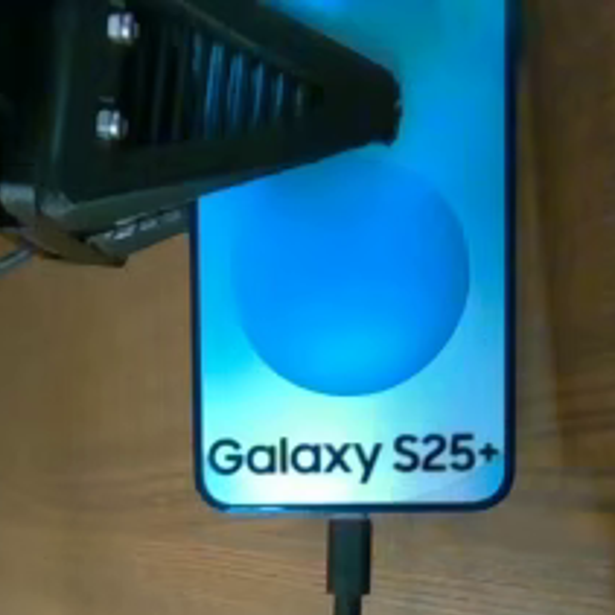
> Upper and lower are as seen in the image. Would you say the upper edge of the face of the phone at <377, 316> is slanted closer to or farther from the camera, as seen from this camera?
Farther from the camera
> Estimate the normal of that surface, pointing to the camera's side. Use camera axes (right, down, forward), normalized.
(-0.08, -0.20, -0.98)
